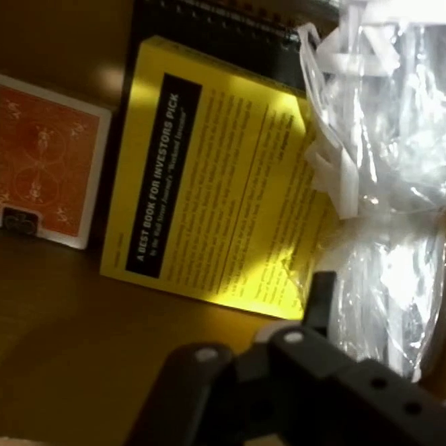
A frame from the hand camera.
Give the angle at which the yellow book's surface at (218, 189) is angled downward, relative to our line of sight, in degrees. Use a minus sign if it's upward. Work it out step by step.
Normal (right, down, forward): x=-0.13, y=0.33, z=-0.93
Result: 16
